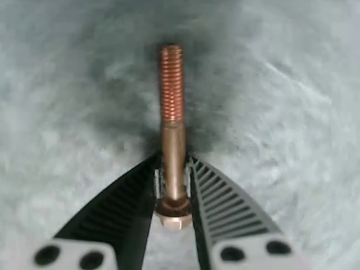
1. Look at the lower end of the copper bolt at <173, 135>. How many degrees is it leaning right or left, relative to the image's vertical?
Right by 1°.
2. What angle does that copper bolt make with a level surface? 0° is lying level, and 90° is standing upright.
3°.
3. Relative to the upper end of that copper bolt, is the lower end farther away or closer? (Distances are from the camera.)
Farther away.
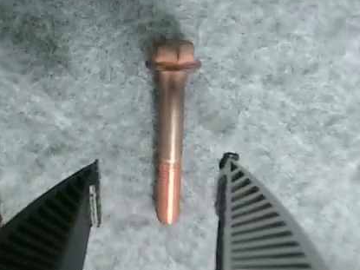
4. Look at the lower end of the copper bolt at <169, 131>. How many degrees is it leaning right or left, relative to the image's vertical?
Left by 2°.
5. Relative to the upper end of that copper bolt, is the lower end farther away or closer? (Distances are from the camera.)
Farther away.
